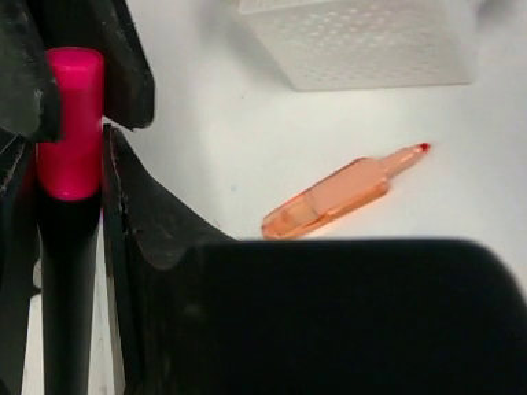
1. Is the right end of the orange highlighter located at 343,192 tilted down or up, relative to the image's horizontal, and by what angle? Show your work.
Ends: right 429,145; left 263,235
Result: 28 degrees up
